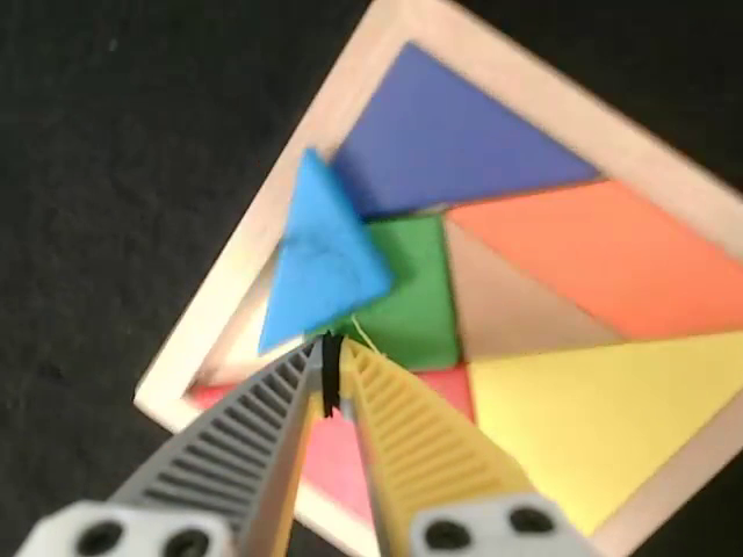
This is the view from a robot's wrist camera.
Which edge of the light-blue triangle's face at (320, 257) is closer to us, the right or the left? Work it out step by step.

Normal (right, down, forward): (-0.18, 0.18, -0.97)
Result: Right.

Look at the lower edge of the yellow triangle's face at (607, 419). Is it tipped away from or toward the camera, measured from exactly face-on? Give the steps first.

Normal (right, down, forward): (-0.13, 0.16, -0.98)
Result: Away.

